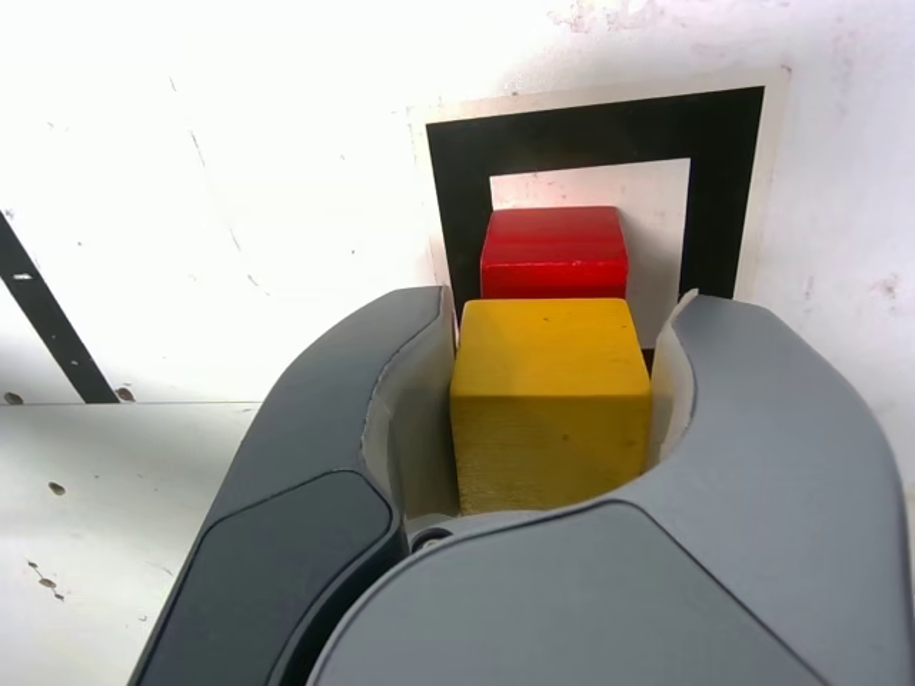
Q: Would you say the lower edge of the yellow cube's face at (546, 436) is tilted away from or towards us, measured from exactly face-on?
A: Away.
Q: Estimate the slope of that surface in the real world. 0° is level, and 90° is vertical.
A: 7°.
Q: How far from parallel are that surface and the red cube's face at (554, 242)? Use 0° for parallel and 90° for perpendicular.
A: 82°.
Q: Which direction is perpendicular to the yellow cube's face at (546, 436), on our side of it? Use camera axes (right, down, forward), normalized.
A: [-0.14, 0.46, -0.88]
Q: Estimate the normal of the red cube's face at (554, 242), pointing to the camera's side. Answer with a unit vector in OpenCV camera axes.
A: [-0.09, -0.81, -0.57]
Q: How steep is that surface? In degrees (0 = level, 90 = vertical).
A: 89°.
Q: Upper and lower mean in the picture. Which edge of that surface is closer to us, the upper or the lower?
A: Lower.
